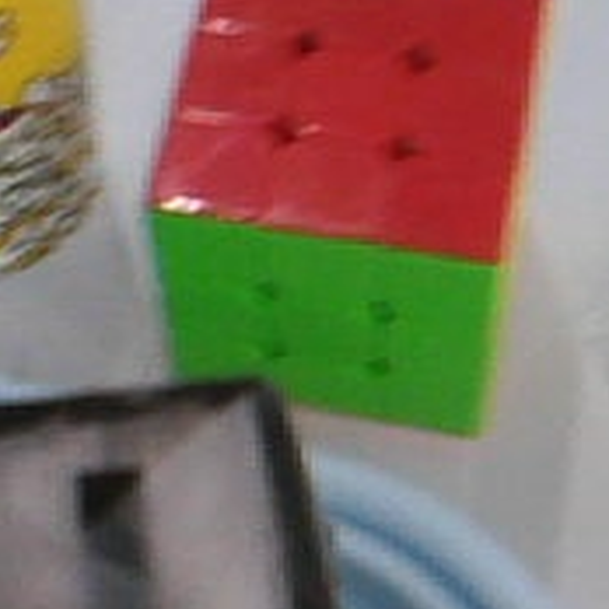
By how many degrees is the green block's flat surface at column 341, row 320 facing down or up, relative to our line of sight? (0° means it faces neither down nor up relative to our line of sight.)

60° down

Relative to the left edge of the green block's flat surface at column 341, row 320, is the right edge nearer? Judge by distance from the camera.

yes

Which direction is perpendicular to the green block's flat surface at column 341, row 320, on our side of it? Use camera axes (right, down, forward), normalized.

x=-0.19, y=0.84, z=-0.50

